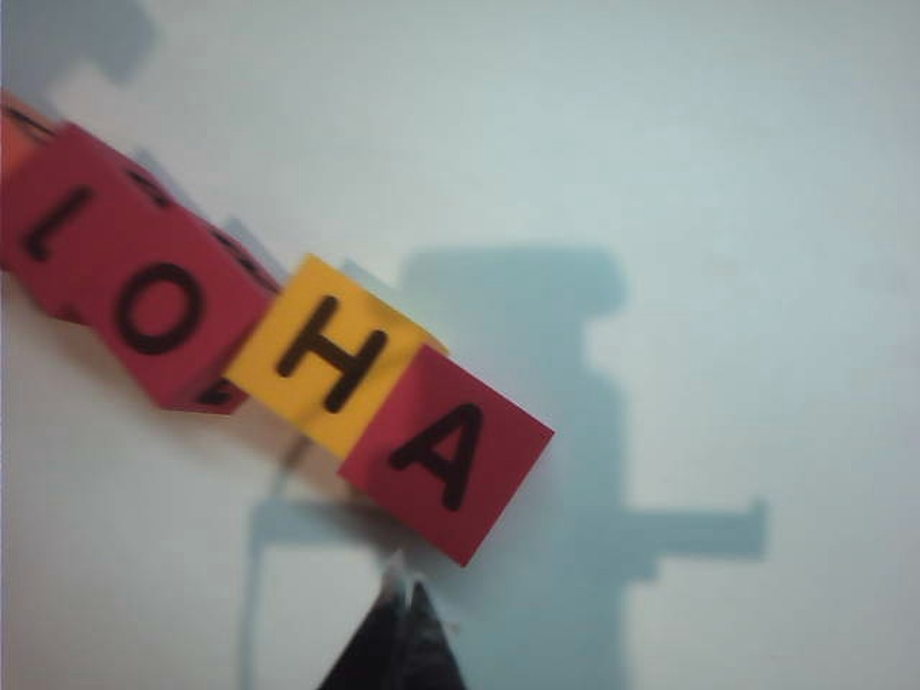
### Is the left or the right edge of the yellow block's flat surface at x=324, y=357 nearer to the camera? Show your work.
Normal (right, down, forward): x=-0.10, y=-0.13, z=-0.99
Result: the right edge

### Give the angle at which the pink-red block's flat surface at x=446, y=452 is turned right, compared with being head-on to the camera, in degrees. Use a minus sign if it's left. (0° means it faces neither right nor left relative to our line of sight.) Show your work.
Normal (right, down, forward): x=-0.10, y=-0.12, z=-0.99
Result: -7

